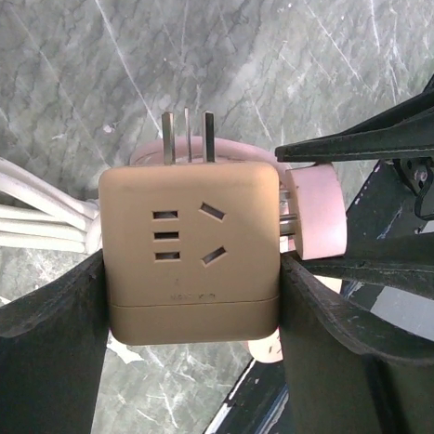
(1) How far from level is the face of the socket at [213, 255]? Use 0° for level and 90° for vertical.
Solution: 31 degrees.
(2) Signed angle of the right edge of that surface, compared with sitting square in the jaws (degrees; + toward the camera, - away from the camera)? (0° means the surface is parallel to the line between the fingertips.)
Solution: -2
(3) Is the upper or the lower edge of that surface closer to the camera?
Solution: The upper edge.
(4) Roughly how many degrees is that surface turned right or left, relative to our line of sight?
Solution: Right by 2 degrees.
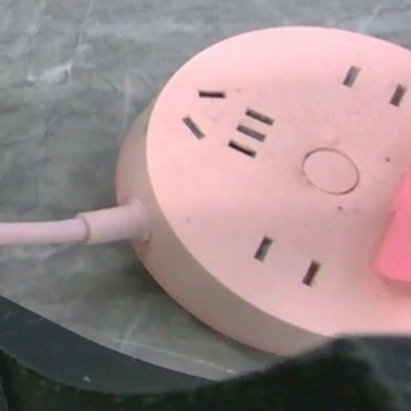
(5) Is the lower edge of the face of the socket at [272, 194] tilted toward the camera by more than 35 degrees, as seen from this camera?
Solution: No.
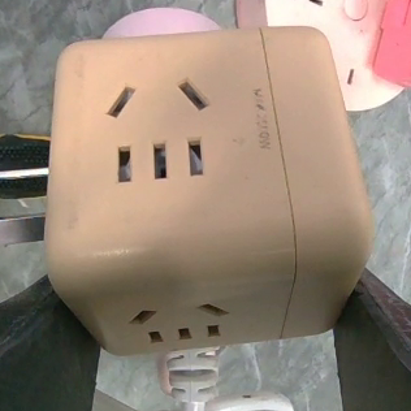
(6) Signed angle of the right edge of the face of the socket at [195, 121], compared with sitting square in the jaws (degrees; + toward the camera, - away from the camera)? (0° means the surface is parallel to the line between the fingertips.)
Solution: 0
